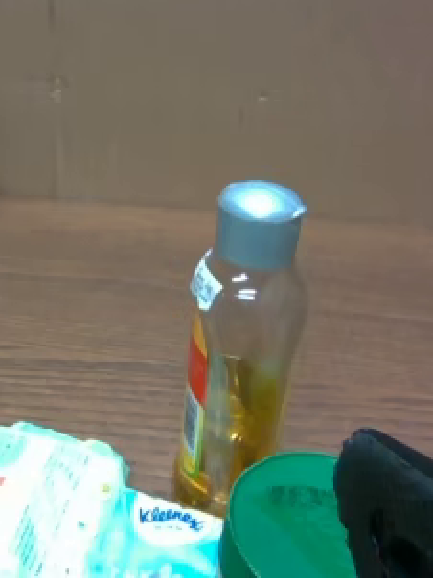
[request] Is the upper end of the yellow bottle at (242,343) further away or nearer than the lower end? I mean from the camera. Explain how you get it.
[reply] Ends: upper (267,182); lower (215,514)
Axis, lower to upper (right, down, forward): (0.12, -0.88, -0.45)
Result: Nearer
